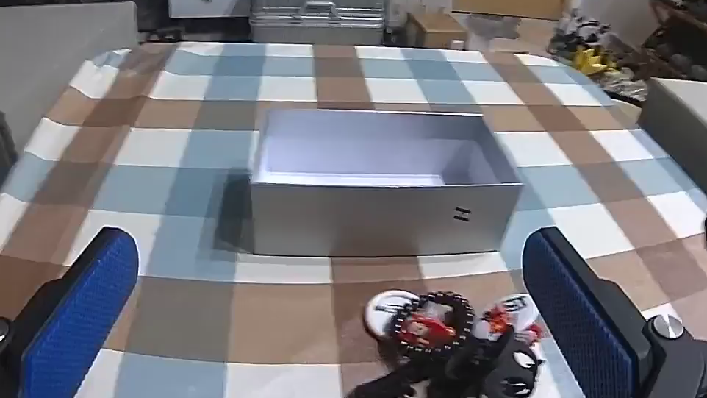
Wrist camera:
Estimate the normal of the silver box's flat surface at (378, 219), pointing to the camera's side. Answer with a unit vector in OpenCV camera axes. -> (0.07, 0.64, -0.77)
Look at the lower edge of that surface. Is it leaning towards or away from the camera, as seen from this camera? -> Away
